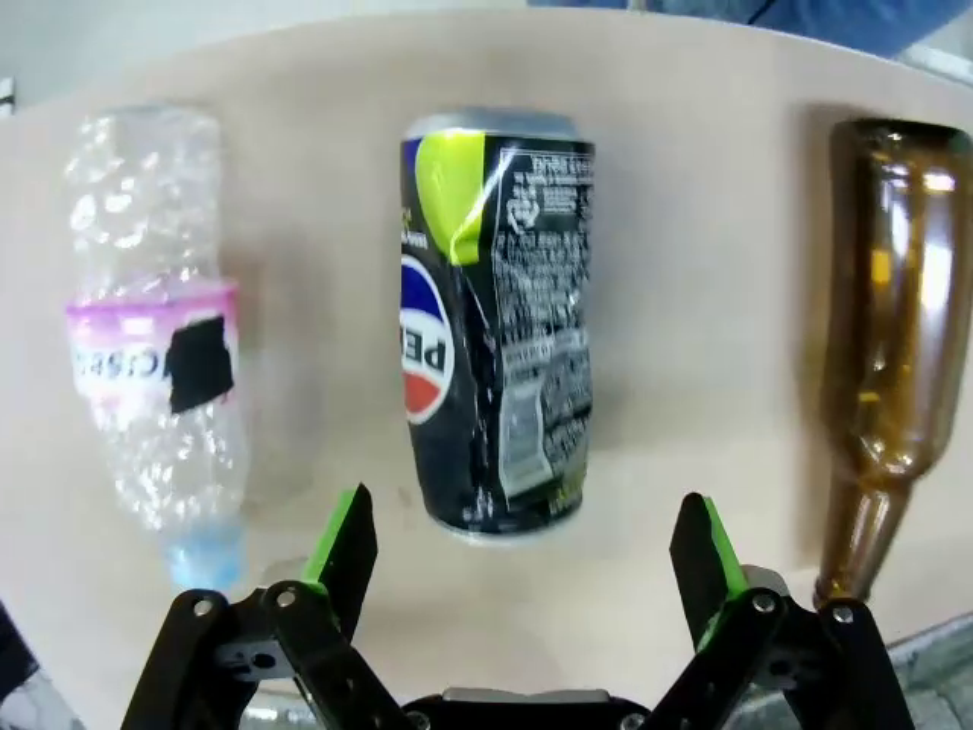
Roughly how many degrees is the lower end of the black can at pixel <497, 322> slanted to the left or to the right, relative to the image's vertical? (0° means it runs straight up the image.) 2° to the right
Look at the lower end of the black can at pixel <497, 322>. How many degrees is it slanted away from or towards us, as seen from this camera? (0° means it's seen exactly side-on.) 18° away from us
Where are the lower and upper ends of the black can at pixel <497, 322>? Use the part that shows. <503, 534> and <489, 109>
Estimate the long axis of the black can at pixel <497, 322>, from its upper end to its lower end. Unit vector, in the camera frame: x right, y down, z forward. (0.04, 0.94, 0.34)
